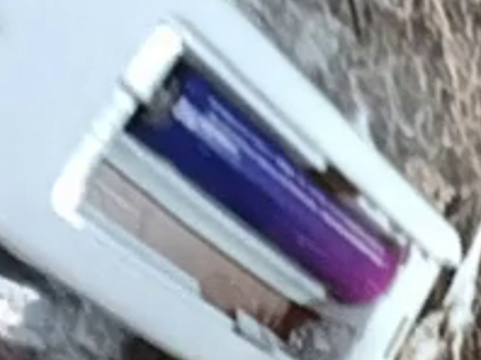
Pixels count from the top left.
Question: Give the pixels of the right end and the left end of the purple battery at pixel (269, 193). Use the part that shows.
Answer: (385, 290) and (154, 94)

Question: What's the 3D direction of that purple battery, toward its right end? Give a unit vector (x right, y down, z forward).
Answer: x=0.63, y=0.54, z=0.55

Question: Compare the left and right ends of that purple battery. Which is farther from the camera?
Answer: the right end

